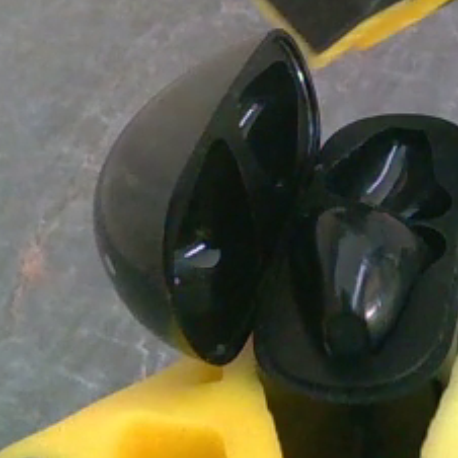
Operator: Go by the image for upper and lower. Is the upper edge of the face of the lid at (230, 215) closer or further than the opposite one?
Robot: Further
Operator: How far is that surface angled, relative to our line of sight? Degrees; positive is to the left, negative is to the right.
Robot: -58
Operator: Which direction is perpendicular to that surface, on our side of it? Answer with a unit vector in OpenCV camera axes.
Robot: [0.84, -0.13, -0.53]
